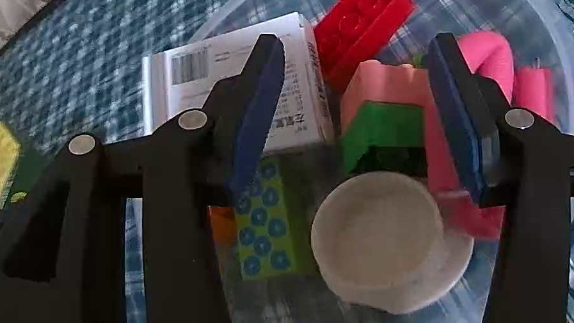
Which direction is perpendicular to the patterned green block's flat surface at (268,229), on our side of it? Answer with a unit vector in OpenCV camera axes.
[-0.53, -0.32, -0.78]
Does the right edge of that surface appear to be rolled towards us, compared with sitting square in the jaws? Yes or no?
yes
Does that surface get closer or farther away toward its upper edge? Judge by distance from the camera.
farther away
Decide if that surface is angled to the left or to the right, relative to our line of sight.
left
